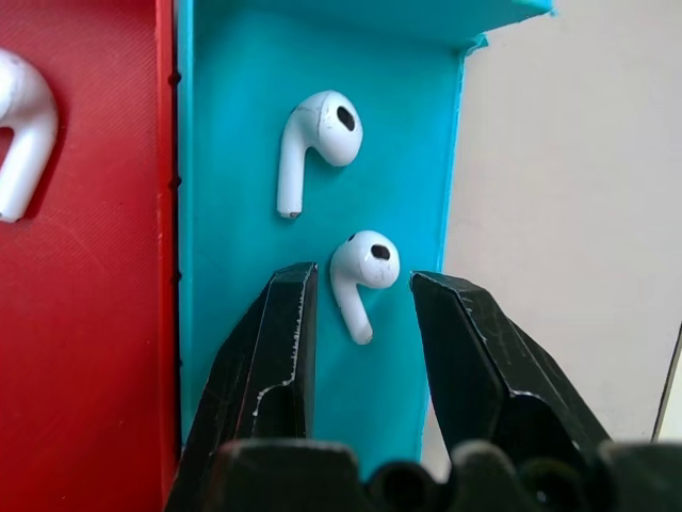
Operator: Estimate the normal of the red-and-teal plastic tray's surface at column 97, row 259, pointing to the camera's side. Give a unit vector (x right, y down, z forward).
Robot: (0.29, 0.20, -0.94)
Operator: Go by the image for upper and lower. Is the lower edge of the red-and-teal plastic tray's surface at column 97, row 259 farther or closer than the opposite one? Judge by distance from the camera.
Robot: Farther
